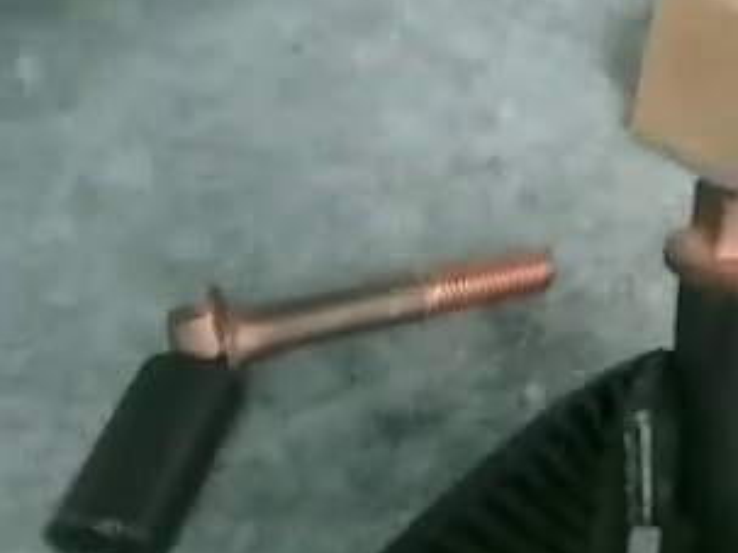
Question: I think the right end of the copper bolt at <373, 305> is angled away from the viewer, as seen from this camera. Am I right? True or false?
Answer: True.

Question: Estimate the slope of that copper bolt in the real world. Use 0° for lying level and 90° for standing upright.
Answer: 6 deg.

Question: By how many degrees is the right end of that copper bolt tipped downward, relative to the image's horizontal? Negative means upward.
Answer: -12

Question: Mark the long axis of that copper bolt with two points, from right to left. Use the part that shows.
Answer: <553, 266> and <170, 349>

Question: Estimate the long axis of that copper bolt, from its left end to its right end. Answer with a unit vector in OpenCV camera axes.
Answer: (0.94, -0.19, 0.27)

